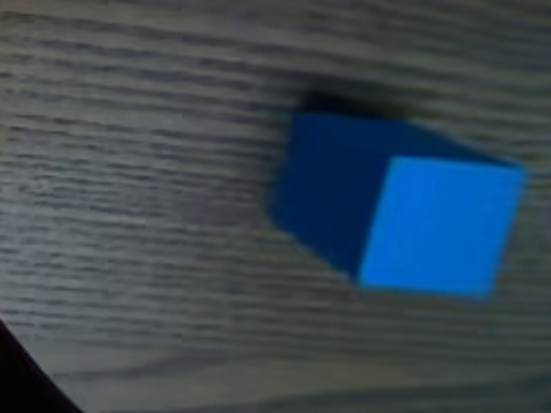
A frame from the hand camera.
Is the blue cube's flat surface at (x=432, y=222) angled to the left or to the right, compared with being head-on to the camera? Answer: to the right
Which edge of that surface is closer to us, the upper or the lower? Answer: the upper edge
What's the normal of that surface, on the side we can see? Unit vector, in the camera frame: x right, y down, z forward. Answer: [0.53, 0.37, -0.76]
